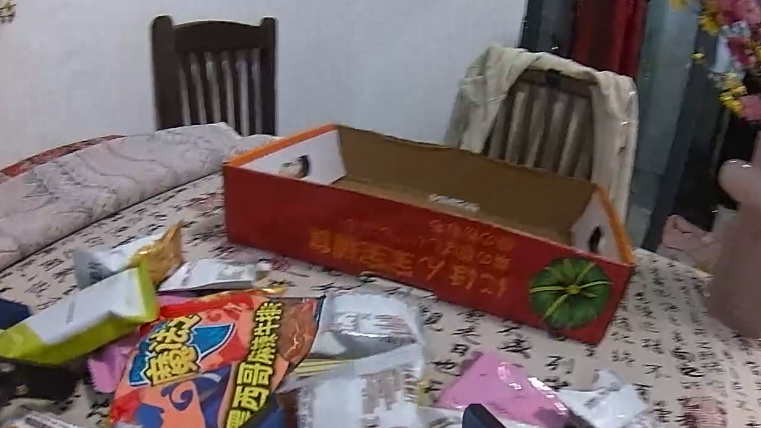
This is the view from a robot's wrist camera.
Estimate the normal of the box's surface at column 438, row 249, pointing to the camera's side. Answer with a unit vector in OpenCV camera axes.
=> x=-0.34, y=0.34, z=-0.88
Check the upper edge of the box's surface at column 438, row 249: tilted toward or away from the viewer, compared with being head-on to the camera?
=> toward
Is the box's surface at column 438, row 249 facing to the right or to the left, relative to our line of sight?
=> left
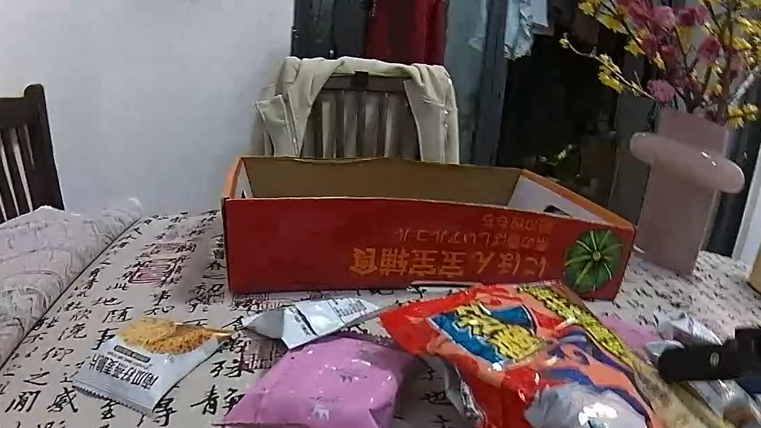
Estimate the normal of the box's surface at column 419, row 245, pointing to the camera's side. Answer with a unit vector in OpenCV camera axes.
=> x=0.20, y=0.29, z=-0.94
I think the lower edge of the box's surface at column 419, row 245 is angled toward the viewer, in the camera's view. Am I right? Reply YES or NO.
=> NO
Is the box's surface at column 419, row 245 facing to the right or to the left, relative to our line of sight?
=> right
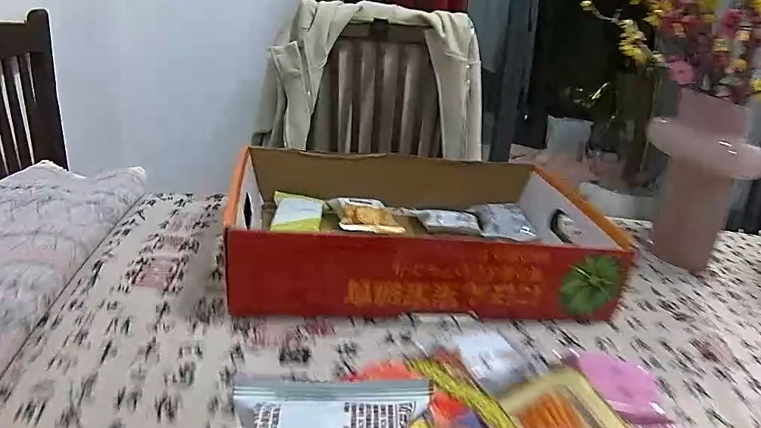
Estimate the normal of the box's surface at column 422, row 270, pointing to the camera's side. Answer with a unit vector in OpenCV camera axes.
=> x=0.15, y=0.41, z=-0.90
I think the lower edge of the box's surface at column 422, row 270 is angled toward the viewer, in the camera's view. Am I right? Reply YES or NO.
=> NO
